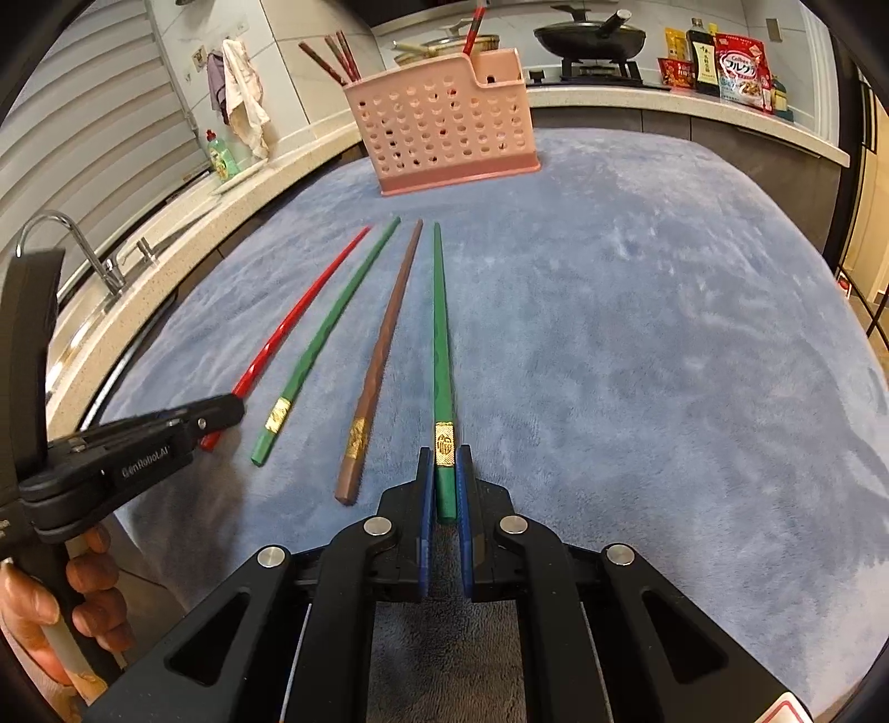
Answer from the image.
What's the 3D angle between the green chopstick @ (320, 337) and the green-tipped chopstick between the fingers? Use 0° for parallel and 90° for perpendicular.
17°

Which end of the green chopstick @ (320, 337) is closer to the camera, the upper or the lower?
the lower end

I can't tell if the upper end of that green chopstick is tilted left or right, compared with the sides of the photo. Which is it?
right

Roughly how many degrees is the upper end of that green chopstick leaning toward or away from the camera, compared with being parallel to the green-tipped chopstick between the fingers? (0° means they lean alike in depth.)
toward the camera by 14°

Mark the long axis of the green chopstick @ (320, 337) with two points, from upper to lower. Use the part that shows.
(400, 217) and (255, 464)

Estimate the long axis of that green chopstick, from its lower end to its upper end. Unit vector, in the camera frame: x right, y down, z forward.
[0.23, -0.76, 0.61]

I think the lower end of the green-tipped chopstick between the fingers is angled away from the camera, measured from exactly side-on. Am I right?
no

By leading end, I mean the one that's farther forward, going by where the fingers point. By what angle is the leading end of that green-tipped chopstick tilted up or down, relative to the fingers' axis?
up by 31°

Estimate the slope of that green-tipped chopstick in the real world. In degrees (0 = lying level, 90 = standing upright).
4°

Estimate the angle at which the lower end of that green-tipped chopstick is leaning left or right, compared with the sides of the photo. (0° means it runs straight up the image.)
right by 2°

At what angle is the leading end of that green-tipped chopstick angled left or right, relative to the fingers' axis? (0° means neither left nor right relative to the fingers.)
left by 2°

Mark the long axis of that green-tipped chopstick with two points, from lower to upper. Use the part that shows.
(448, 523) and (437, 222)

